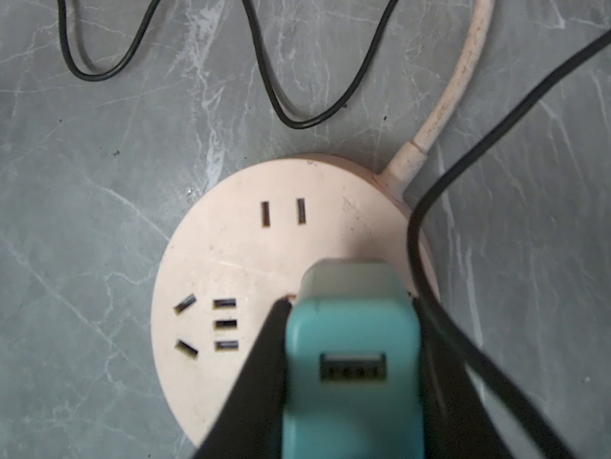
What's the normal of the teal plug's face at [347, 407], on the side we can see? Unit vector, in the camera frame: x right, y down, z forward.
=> x=-0.12, y=0.10, z=-0.99
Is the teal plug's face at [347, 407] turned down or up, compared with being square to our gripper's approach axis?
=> Up.
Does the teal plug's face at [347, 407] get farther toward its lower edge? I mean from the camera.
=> Yep.
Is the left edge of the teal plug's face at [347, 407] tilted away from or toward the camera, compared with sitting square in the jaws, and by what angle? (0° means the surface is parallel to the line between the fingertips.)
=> Away from the camera by 1°.
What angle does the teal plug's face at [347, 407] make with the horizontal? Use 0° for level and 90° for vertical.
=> 9°.
